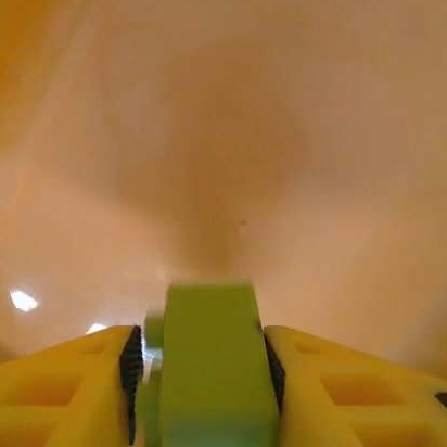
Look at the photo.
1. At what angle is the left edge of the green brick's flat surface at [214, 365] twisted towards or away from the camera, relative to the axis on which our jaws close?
away from the camera by 2 degrees
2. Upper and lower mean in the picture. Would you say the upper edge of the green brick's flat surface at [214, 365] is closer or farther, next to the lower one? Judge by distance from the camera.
farther
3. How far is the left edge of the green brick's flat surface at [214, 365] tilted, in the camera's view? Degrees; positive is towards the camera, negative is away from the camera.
-2
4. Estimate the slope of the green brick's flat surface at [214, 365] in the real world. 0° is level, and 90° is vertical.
73 degrees
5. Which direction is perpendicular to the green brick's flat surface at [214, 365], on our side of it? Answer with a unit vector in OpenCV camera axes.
x=-0.02, y=-0.80, z=-0.60
